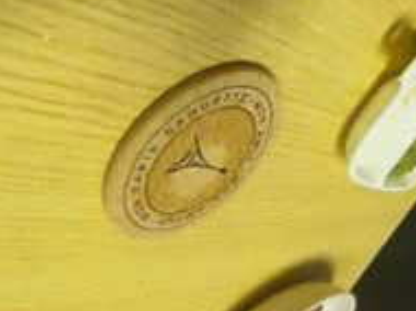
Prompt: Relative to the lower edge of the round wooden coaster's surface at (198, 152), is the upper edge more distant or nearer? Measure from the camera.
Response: nearer

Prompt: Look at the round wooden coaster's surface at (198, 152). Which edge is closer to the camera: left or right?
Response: left

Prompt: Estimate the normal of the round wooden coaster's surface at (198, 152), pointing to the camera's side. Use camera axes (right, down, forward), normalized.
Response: (0.67, 0.52, -0.53)

